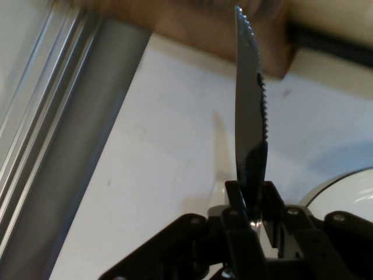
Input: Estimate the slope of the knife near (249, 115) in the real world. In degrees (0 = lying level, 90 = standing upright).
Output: 23 degrees
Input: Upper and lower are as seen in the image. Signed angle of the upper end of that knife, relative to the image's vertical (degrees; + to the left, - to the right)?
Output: 1
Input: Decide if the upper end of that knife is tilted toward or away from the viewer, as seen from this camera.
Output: toward
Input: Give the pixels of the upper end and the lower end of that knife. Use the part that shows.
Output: (248, 5) and (252, 220)
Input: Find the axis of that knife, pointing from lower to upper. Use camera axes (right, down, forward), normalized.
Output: (-0.06, -0.97, -0.23)
